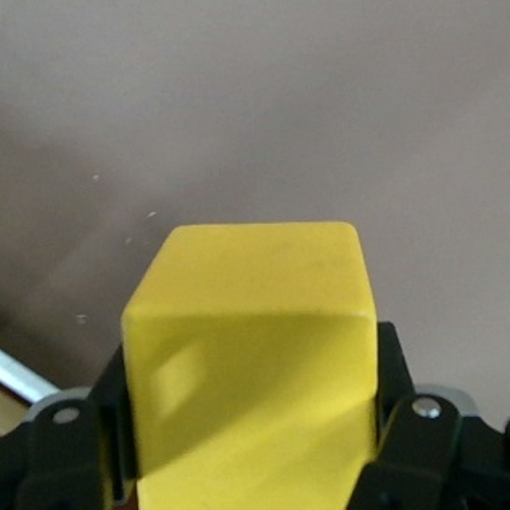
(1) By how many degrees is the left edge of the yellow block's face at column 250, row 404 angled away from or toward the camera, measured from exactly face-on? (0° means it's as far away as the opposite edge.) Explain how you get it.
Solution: Normal (right, down, forward): (-0.08, 0.36, -0.93)
Result: 6° away from the camera.
